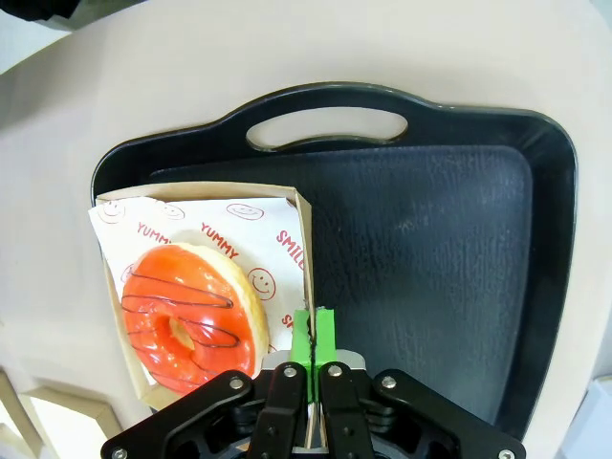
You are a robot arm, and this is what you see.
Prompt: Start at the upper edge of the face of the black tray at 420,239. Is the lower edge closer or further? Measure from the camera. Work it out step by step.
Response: Normal (right, down, forward): x=-0.09, y=0.23, z=-0.97
Result: Further

